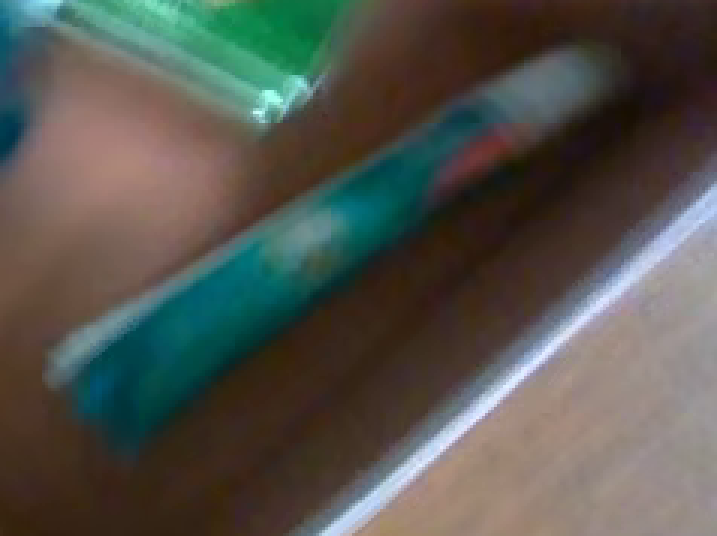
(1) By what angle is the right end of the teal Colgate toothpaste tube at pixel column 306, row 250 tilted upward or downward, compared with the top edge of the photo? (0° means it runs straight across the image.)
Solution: 34° up.
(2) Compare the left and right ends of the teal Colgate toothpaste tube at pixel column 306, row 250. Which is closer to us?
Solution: Left.
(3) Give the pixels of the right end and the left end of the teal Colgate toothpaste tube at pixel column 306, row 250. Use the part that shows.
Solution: column 607, row 49 and column 69, row 408
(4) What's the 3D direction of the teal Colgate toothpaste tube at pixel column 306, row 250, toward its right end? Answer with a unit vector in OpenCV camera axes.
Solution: [0.78, -0.59, 0.17]
